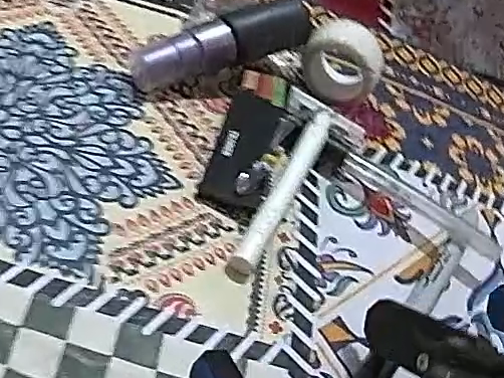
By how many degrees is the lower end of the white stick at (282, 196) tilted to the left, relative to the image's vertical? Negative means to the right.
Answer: 30
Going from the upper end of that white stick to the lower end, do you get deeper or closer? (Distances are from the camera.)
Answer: closer
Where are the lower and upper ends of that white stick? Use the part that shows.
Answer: (232, 279) and (328, 111)
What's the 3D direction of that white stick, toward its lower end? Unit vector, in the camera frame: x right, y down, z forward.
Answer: (-0.44, 0.68, -0.59)
